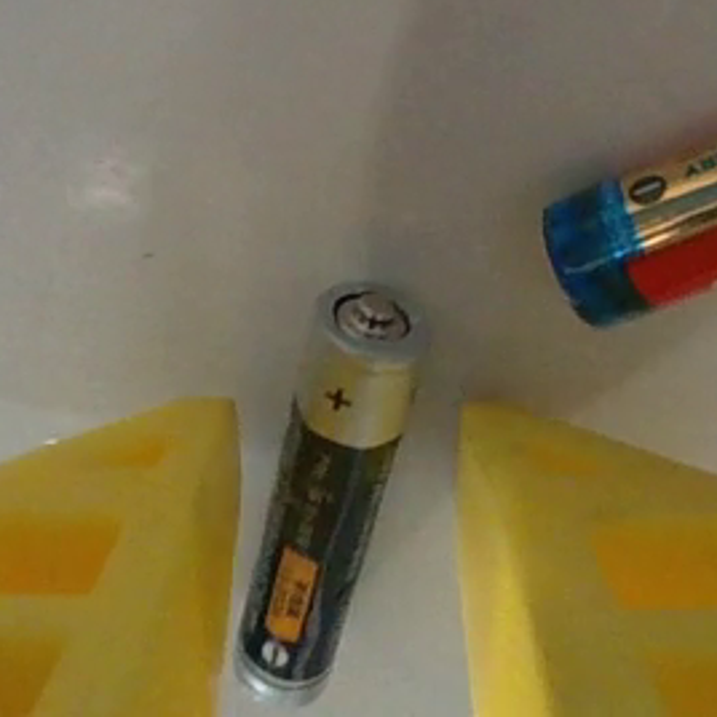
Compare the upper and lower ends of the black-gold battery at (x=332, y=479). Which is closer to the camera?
the upper end
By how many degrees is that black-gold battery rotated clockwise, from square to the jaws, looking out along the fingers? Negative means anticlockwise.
12
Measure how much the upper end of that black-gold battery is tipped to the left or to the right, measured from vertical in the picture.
15° to the right
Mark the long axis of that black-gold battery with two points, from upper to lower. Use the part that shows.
(x=384, y=286) and (x=272, y=697)
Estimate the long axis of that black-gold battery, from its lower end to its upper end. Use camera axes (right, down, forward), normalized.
(0.22, -0.79, -0.56)
